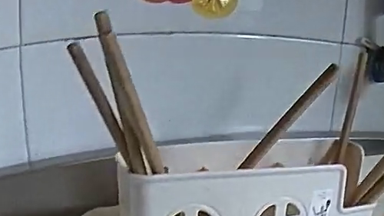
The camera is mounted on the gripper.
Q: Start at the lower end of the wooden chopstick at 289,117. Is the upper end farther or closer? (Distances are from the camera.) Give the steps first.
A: Ends: upper 338,66; lower 242,171
Axis, lower to upper (right, down, forward): [0.57, -0.78, -0.26]
Result: Closer
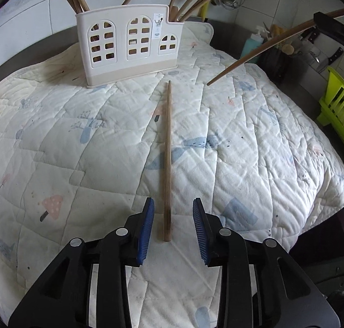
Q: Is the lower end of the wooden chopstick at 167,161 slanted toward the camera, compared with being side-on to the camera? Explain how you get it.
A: Ends: lower 167,241; upper 169,80
Axis, upper to lower (right, down, forward): [0.00, 0.87, -0.50]
Result: Yes
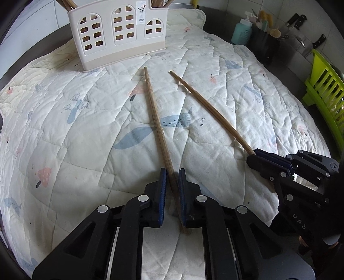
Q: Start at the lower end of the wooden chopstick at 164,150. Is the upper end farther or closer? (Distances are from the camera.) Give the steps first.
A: Ends: upper 145,66; lower 186,232
Axis, lower to upper (right, down, forward): [-0.25, -0.87, 0.42]
Result: Farther
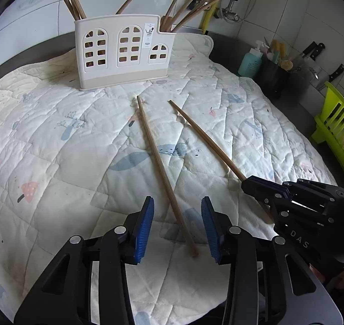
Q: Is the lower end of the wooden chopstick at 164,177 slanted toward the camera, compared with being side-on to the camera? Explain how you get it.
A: Ends: lower 195,256; upper 137,96
Axis, upper to lower (right, down, forward): [0.33, 0.81, -0.48]
Result: Yes
